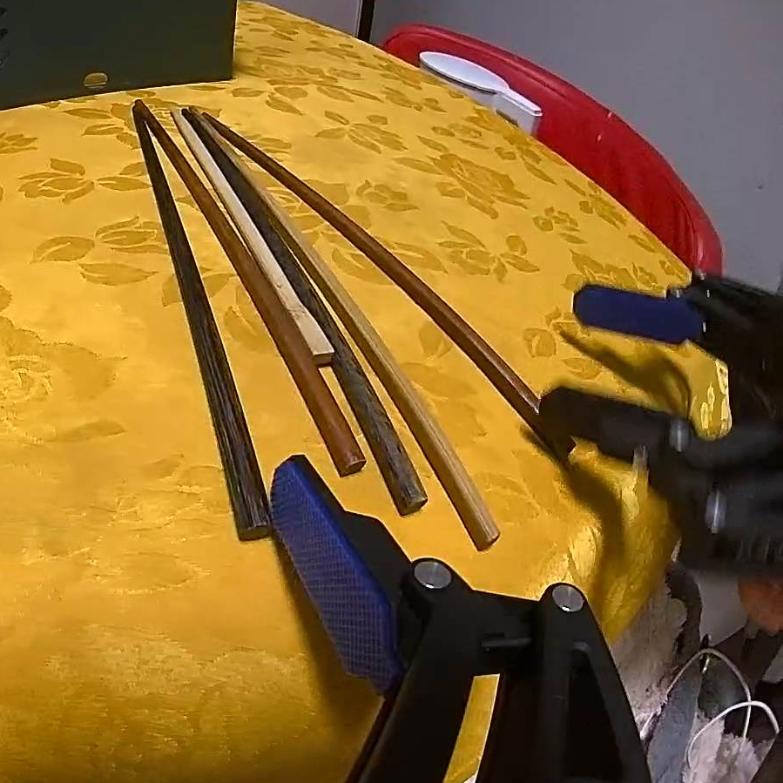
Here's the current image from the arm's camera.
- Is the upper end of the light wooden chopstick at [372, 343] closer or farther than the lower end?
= farther
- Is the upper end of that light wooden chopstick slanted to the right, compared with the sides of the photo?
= no
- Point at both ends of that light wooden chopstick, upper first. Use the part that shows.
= [227, 154] and [489, 547]
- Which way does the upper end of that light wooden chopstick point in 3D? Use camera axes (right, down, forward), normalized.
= [-0.51, -0.76, 0.40]
